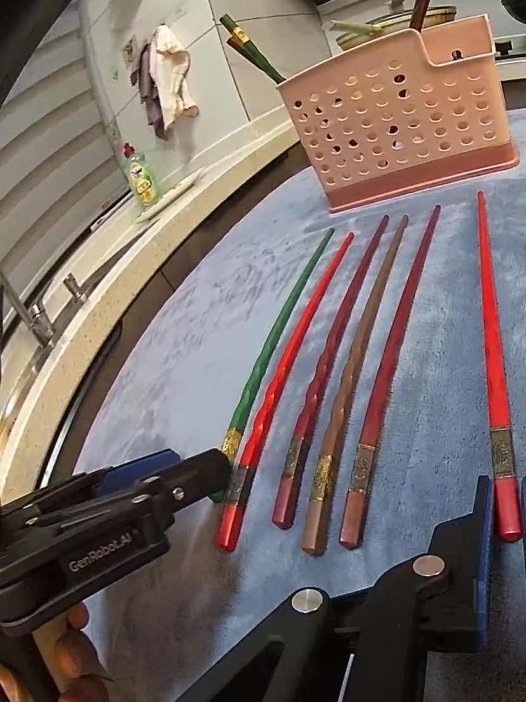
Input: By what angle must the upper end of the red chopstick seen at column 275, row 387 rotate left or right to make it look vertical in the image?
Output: turn it 22 degrees left
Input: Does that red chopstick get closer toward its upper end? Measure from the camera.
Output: no
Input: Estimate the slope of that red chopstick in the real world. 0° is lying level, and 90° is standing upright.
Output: 1 degree
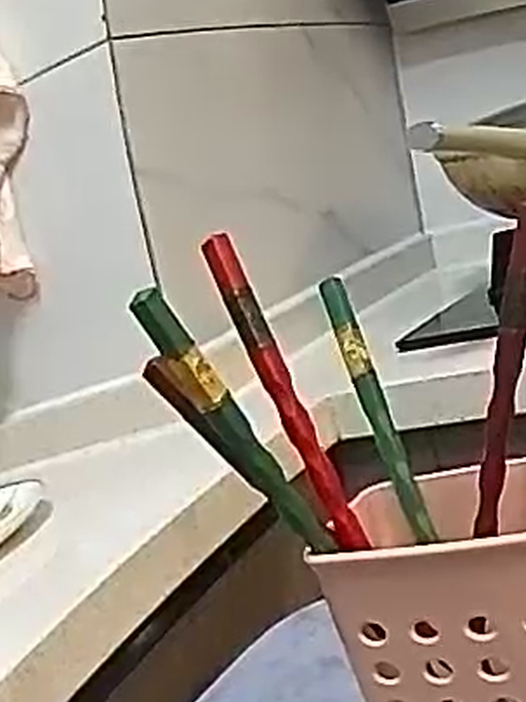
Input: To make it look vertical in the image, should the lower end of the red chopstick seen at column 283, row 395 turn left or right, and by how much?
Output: turn it 25 degrees left
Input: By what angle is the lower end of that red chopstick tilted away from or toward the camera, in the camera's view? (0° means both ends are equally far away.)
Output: 0 degrees
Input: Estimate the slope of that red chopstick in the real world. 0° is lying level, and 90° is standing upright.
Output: 77 degrees
